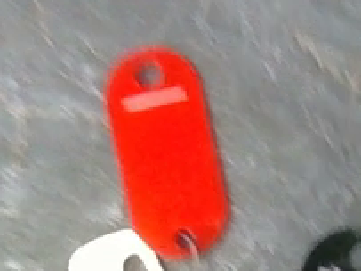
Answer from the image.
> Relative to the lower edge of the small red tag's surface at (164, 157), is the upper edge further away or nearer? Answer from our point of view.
further away
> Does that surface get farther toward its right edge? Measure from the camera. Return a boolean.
false
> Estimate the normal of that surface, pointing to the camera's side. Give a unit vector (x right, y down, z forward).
x=-0.25, y=-0.31, z=-0.92
